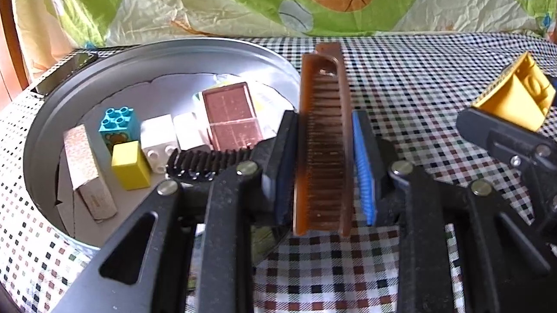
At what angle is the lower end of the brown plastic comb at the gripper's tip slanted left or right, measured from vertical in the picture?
1 degree right
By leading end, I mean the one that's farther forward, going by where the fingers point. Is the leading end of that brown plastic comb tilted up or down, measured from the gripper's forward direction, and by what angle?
42 degrees up
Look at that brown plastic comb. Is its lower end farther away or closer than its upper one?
closer
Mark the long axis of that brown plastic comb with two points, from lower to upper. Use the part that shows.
(x=326, y=236) and (x=324, y=42)
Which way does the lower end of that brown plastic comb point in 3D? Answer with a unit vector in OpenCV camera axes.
x=-0.06, y=0.98, z=-0.17
